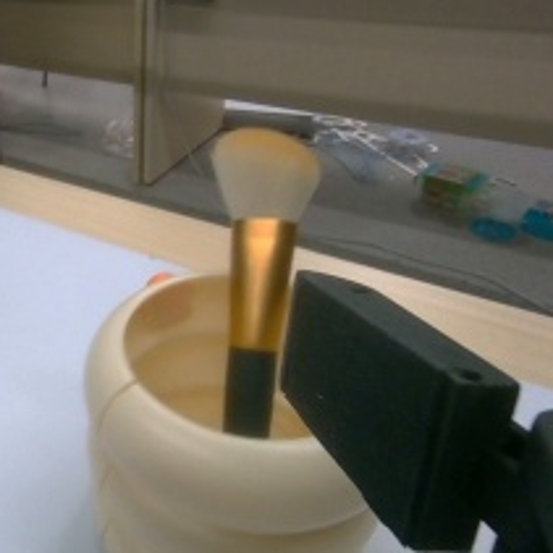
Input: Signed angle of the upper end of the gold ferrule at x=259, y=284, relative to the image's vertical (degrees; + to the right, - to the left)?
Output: 4
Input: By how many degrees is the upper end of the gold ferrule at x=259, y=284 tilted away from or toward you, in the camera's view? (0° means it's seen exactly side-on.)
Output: 0°
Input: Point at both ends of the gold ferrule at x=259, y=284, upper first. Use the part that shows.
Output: x=264, y=218 and x=254, y=349
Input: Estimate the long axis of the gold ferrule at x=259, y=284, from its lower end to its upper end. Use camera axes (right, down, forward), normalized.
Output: (0.07, -1.00, 0.02)
